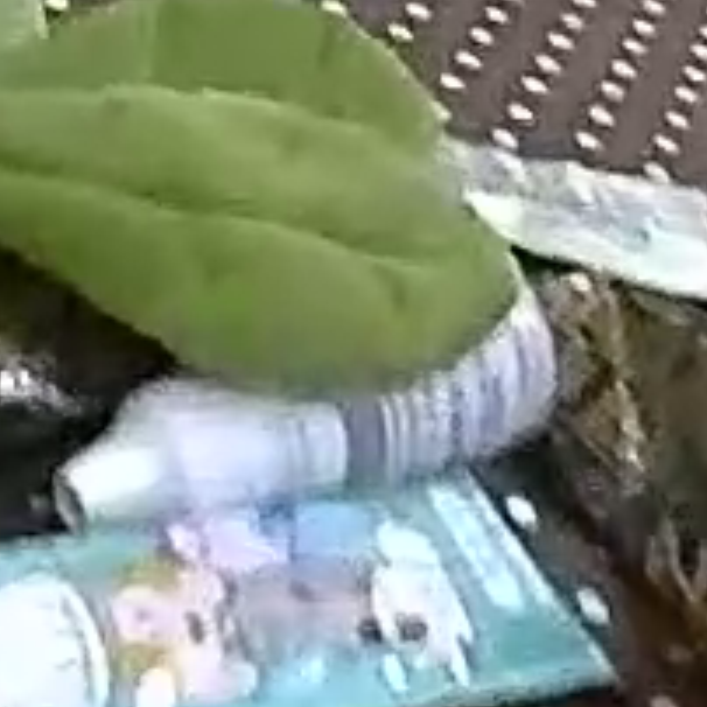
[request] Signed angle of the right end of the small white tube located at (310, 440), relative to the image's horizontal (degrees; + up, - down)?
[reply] 8
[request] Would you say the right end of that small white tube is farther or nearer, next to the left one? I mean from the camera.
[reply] farther
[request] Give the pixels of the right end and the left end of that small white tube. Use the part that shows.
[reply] (565, 405) and (54, 478)
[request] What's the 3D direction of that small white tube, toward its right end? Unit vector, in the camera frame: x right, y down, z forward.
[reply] (0.89, -0.12, 0.43)
